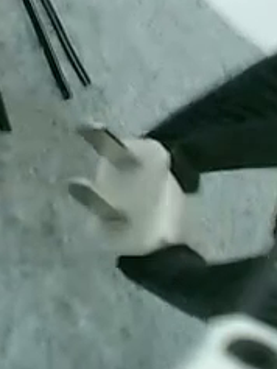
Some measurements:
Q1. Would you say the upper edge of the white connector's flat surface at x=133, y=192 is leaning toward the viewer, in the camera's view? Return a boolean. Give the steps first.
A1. Normal (right, down, forward): [-0.16, -0.39, -0.91]
Result: false

